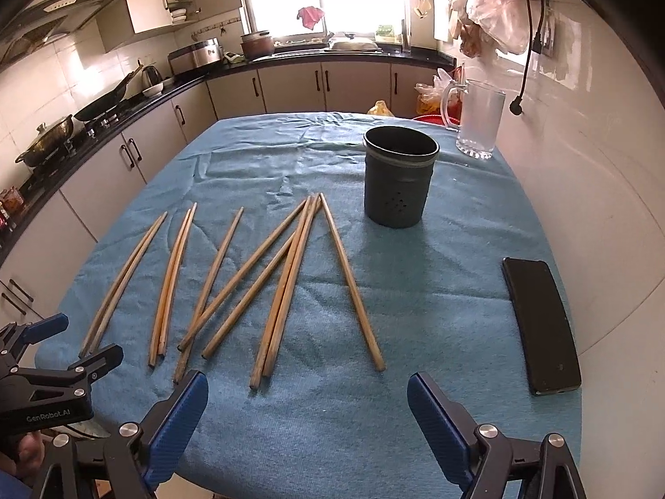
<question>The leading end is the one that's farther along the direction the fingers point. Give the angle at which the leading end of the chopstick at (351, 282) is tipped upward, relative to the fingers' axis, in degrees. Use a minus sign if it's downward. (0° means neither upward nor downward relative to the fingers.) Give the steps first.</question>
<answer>Ends: upper (320, 193); lower (379, 371)
Axis, lower to upper (right, down, forward): x=-0.22, y=-0.71, z=0.67
Fingers: x=-0.09, y=-0.08, z=0.99
Result: 41</answer>
